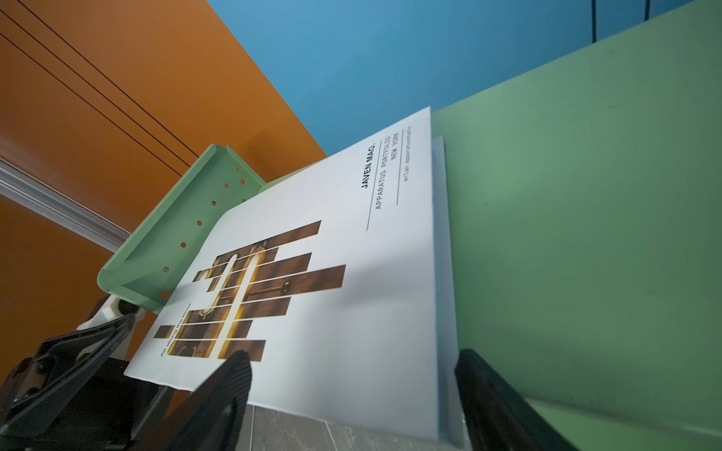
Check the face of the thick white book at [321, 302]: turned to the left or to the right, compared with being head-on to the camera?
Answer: To the left.
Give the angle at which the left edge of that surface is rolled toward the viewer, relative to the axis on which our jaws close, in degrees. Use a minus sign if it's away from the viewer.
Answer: -35
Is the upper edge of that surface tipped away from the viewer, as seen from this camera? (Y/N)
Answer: Y
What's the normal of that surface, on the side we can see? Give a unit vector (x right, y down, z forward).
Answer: (-0.55, -0.56, -0.62)
